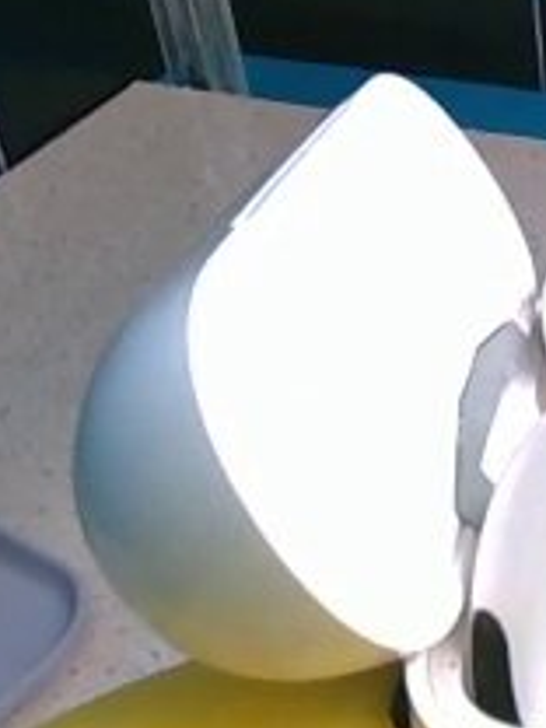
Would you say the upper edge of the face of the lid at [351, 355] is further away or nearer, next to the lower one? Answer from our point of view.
further away
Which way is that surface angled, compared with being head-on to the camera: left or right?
right
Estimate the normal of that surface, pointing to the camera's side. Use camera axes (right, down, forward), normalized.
(0.64, -0.32, -0.69)
